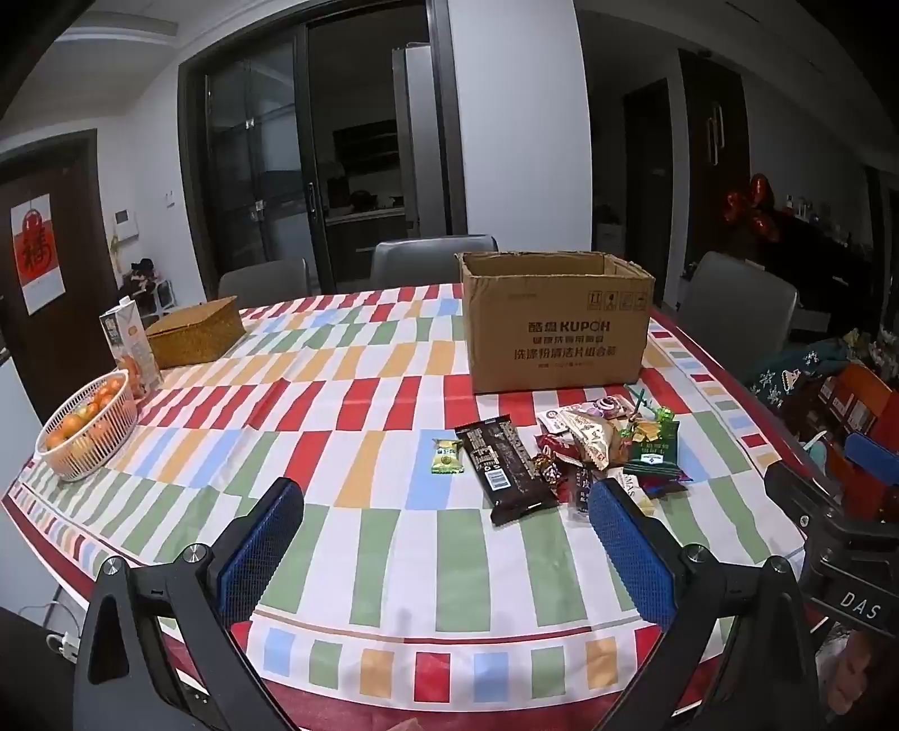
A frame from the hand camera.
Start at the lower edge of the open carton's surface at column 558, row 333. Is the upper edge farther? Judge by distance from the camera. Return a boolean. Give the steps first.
Normal (right, down, forward): (0.01, 0.50, -0.86)
Result: false
